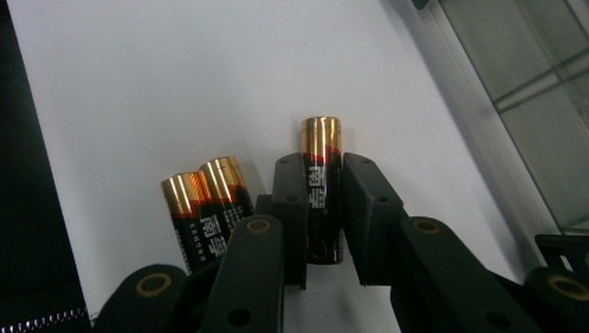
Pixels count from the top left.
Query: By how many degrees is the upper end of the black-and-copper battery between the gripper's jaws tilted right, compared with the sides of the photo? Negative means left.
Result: -2
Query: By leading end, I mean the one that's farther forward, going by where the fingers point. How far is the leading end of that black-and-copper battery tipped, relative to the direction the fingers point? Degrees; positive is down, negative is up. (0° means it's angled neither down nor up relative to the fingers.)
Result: -68
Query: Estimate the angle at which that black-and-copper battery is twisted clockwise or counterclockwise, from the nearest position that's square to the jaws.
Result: Counterclockwise by 2°
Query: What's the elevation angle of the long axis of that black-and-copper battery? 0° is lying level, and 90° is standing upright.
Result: 4°
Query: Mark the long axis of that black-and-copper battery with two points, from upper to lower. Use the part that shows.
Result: (320, 117) and (325, 264)
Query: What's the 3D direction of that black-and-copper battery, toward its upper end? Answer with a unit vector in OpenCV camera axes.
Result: (-0.03, -1.00, 0.07)
